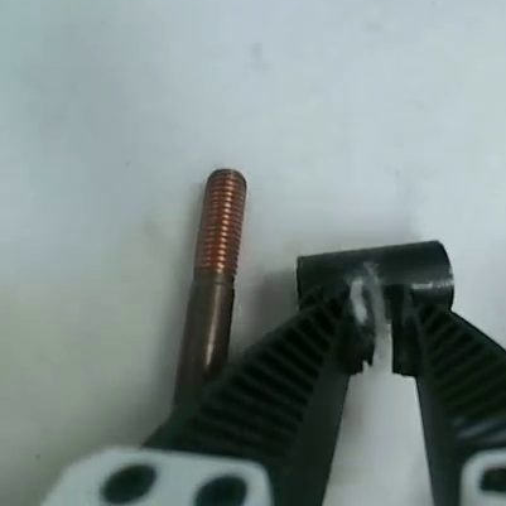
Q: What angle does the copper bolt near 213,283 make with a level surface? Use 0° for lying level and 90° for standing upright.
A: 3 degrees
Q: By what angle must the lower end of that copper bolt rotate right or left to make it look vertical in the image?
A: turn it right by 7 degrees
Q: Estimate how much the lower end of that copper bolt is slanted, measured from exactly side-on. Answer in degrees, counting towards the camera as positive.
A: 17
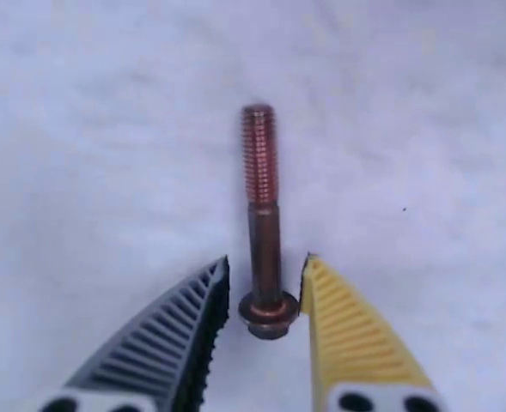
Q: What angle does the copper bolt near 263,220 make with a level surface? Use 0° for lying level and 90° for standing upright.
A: 7 degrees
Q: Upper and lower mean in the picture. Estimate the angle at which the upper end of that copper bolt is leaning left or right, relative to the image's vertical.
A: left by 3 degrees
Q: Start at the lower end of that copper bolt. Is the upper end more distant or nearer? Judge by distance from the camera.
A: nearer
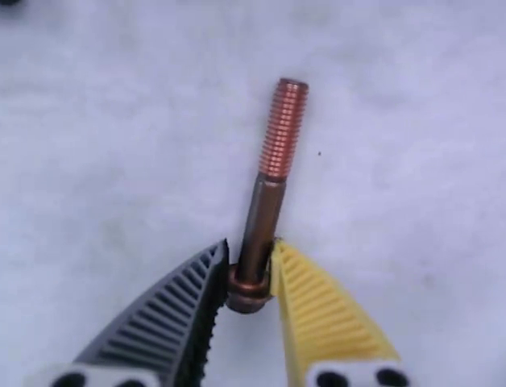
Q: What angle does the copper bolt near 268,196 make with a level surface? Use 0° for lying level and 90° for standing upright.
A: 7 degrees
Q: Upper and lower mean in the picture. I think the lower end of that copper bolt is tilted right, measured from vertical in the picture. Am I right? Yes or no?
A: no
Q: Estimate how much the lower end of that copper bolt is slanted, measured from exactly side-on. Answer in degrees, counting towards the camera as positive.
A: -17
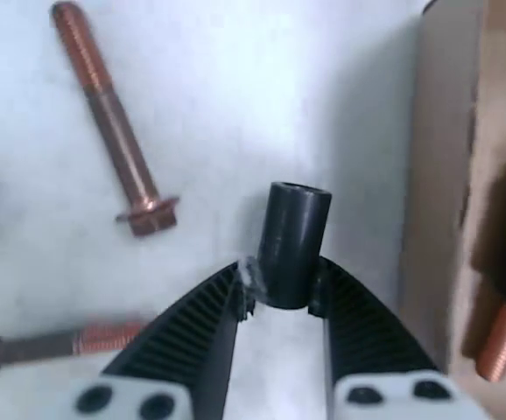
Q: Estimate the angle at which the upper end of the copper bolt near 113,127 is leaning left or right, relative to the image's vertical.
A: left by 23 degrees
